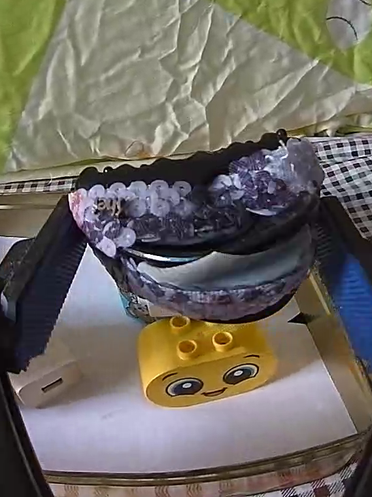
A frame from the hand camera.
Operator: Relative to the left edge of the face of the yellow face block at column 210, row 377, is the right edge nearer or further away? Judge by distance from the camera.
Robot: Further away
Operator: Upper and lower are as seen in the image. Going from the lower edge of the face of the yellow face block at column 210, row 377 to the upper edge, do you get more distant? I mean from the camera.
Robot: Nope
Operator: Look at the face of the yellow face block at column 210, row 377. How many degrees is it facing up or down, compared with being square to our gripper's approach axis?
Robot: 0 deg
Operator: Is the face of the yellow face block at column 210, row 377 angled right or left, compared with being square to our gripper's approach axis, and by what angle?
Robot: Right by 13 deg
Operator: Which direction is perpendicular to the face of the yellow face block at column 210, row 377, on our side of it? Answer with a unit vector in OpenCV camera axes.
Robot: x=0.20, y=0.58, z=-0.79
